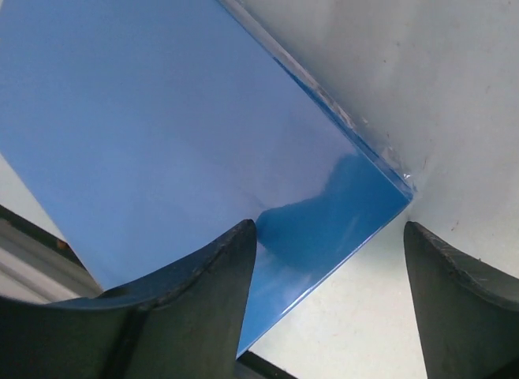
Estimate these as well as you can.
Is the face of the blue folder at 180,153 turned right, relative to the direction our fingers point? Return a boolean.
false
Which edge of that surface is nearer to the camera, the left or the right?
the right edge
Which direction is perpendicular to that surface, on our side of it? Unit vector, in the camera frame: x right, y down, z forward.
x=-0.50, y=0.17, z=-0.85
